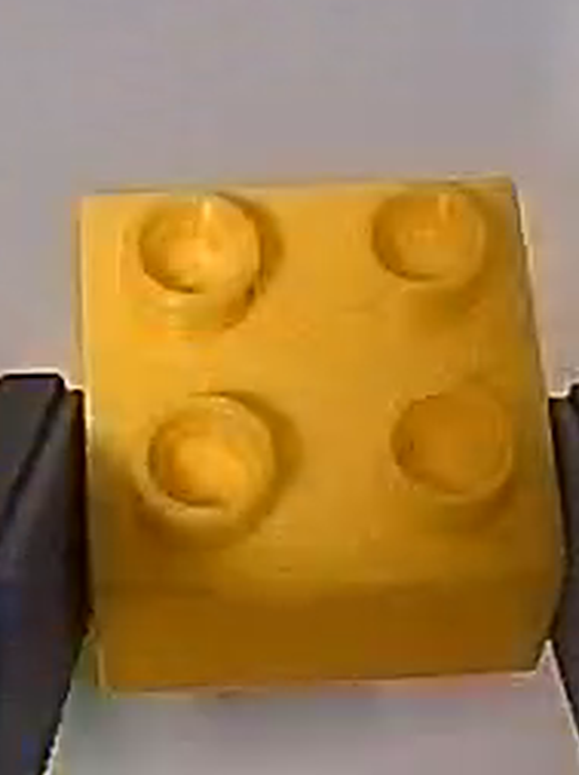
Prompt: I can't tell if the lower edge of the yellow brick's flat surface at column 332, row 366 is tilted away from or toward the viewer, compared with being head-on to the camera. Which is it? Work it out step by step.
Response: Normal (right, down, forward): [-0.07, -0.37, -0.93]
Result: Toward

